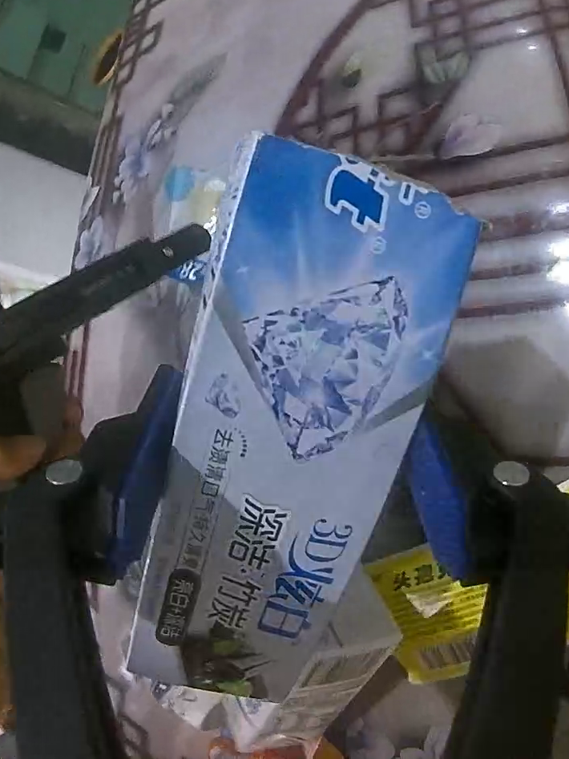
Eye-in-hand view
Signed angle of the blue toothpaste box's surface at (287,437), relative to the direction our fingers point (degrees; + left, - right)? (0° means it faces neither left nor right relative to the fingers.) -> 3
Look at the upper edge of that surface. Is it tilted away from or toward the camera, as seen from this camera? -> Toward
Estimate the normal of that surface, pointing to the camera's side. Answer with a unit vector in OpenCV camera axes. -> [-0.05, 0.18, -0.98]
